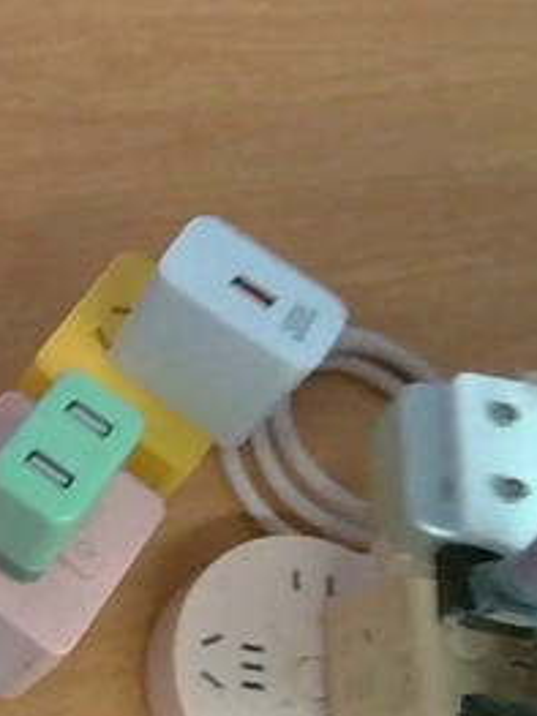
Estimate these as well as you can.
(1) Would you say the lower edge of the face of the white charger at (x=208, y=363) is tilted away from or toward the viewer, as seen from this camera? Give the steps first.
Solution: Normal (right, down, forward): (-0.41, 0.65, -0.64)
Result: away
